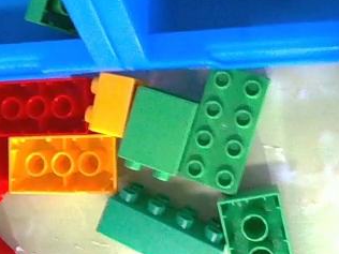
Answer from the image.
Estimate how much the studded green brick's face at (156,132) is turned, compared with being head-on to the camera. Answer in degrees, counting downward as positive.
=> 4
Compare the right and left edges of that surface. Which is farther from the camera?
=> left
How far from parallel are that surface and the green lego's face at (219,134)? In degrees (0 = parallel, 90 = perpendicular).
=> 1°
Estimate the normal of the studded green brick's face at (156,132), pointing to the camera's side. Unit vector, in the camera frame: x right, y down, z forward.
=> [-0.19, 0.06, -0.98]
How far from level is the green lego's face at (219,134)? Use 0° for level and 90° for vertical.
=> 0°
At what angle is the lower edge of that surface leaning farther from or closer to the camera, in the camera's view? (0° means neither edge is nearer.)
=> 5° farther
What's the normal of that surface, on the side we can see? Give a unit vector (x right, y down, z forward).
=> [-0.20, 0.07, -0.98]
